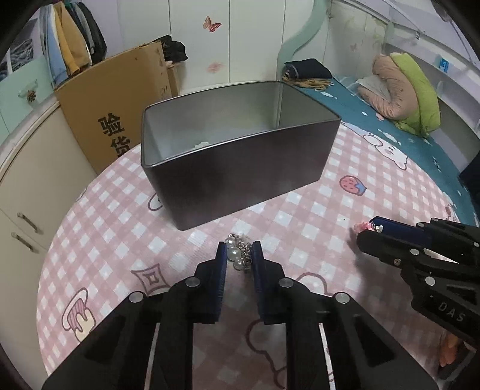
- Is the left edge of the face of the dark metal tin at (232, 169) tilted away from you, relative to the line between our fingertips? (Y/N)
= N
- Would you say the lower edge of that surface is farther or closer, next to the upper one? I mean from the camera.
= Farther.
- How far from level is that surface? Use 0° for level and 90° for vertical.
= 90 degrees.
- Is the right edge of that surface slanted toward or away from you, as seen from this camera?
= Away.
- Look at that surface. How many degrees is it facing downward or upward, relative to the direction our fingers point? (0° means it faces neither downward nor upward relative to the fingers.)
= Down by 38 degrees.
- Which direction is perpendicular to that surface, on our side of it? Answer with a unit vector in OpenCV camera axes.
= x=0.40, y=0.72, z=-0.57
